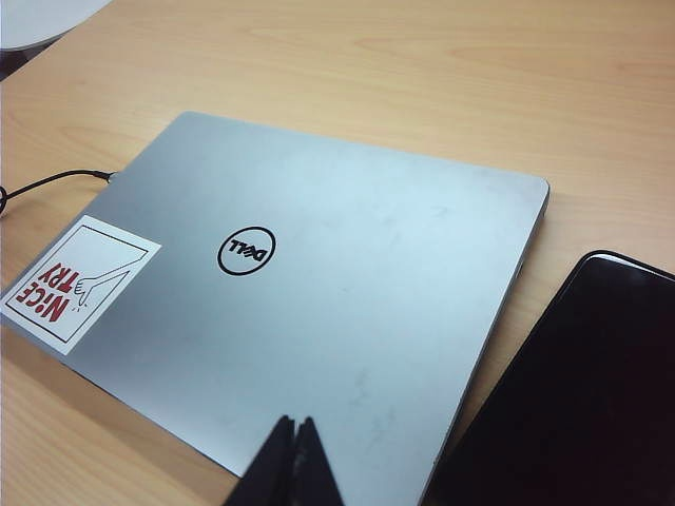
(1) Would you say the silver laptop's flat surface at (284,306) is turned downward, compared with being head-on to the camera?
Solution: Nope.
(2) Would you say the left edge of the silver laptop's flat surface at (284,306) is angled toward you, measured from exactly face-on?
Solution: Nope.
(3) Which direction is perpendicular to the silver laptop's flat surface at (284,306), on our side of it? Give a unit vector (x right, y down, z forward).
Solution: x=-0.23, y=-0.59, z=-0.77
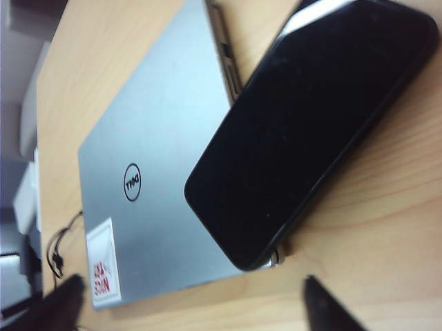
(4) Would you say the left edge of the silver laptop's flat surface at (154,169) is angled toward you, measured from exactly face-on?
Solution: Nope.
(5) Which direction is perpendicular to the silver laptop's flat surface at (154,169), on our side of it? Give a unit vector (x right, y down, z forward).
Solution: x=-0.75, y=-0.05, z=-0.65
